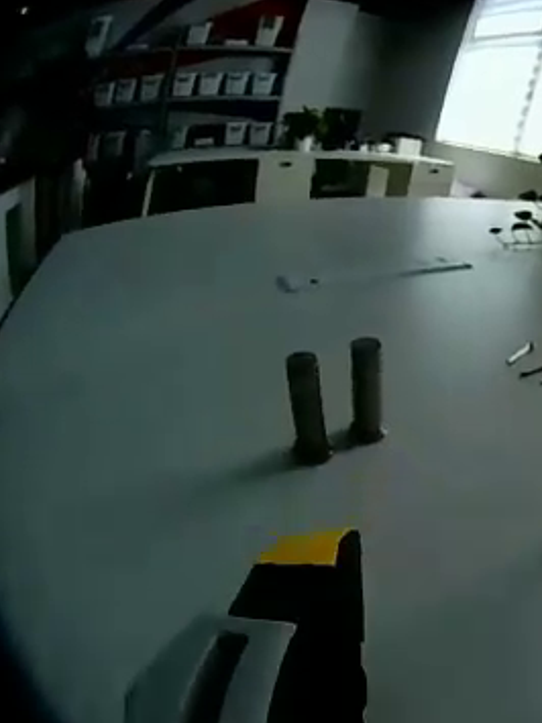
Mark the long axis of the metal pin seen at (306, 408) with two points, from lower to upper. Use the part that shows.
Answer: (314, 463) and (301, 352)
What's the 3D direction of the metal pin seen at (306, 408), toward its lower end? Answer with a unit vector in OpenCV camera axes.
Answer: (0.10, 0.89, 0.44)
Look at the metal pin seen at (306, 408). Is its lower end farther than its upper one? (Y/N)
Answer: Y
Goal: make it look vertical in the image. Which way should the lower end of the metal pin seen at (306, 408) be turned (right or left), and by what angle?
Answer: Turn it left by 7°.
